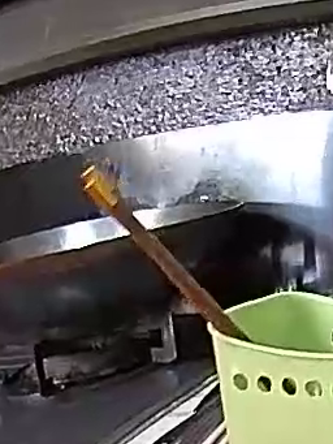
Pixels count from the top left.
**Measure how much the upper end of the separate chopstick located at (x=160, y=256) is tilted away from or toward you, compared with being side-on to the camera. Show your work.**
Ends: upper (x=83, y=169); lower (x=239, y=343)
Axis, lower to upper (right, down, forward): x=-0.64, y=-0.73, z=-0.24
Result: Toward me by 16 degrees

